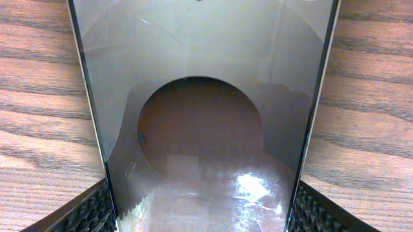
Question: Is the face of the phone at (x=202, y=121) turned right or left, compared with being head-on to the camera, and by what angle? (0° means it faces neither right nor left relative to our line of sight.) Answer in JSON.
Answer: {"direction": "left", "degrees": 2}

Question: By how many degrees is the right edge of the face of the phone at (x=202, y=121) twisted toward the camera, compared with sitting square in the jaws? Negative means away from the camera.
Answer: 0

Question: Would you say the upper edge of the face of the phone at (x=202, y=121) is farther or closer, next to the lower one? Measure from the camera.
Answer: Closer

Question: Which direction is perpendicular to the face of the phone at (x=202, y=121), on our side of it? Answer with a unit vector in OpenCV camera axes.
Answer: x=-0.02, y=0.34, z=-0.94

